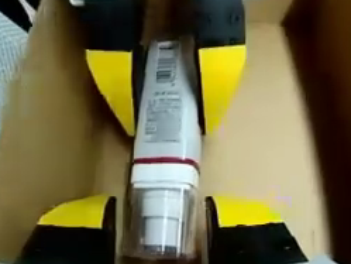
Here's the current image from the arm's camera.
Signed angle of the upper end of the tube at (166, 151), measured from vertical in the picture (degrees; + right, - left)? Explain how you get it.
Ends: upper (174, 41); lower (157, 259)
Result: 5
